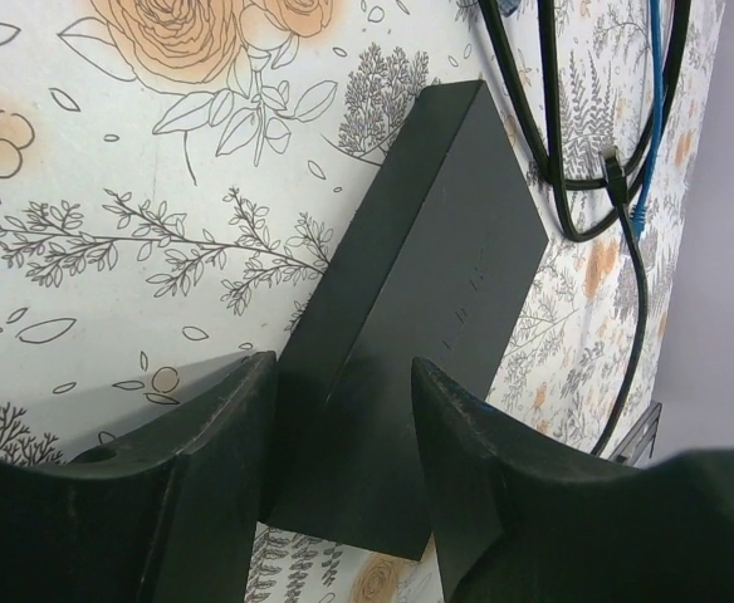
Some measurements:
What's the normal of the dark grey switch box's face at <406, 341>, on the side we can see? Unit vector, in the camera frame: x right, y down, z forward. x=0.75, y=0.17, z=-0.64
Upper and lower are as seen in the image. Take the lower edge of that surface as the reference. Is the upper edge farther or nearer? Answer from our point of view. Nearer
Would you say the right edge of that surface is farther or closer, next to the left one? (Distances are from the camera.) Farther
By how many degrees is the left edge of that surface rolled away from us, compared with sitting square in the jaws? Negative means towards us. -47
